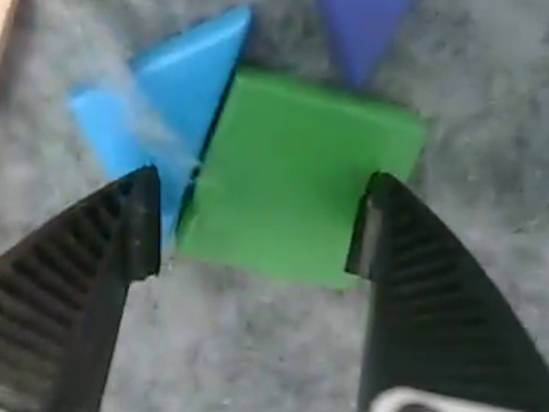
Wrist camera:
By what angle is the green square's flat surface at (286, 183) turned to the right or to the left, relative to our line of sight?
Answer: To the right by 7°
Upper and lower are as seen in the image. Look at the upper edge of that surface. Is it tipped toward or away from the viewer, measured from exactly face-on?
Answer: Toward the viewer
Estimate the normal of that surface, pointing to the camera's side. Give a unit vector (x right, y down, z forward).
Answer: (0.08, 0.58, -0.81)
